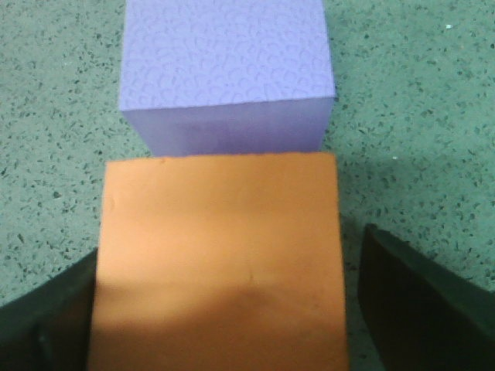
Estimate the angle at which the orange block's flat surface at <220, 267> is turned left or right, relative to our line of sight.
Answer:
7° left
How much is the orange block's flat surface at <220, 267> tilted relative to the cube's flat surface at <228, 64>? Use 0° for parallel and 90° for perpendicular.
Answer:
3°
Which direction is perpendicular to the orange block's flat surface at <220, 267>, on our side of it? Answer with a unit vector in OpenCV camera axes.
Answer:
x=-0.05, y=-0.33, z=-0.94
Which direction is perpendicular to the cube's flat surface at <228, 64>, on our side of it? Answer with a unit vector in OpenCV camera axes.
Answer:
x=-0.08, y=-0.29, z=-0.95
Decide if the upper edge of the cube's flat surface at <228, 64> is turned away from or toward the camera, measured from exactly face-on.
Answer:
away from the camera
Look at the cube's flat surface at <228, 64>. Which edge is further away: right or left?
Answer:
the left edge
